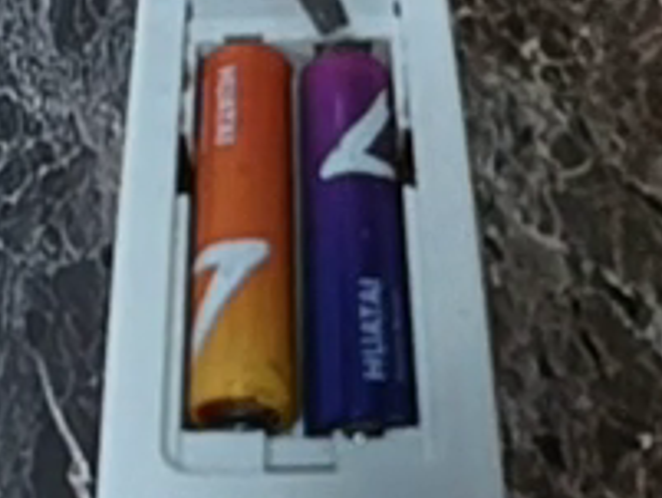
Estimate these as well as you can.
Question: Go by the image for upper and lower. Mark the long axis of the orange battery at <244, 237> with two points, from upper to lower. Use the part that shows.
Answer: <249, 44> and <239, 429>

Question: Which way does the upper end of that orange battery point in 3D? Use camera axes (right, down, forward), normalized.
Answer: [-0.02, -0.85, 0.52]

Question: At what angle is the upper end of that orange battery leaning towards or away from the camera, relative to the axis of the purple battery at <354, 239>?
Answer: away from the camera by 1°

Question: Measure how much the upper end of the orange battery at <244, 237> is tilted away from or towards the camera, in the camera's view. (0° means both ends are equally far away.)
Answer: away from the camera by 33°

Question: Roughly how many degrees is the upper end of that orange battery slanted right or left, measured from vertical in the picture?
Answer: right by 1°

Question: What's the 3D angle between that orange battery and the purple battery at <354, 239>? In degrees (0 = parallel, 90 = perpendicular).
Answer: 1°

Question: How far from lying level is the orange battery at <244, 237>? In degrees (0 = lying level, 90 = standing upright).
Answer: 27°

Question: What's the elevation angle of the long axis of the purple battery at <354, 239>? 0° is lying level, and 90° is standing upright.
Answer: 26°

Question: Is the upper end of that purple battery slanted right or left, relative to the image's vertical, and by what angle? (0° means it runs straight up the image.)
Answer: left by 3°

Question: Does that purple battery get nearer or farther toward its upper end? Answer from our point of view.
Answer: farther

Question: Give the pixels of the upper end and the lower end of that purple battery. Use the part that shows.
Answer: <342, 47> and <364, 431>

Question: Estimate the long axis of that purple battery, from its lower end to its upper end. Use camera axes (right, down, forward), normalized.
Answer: [-0.04, -0.86, 0.51]

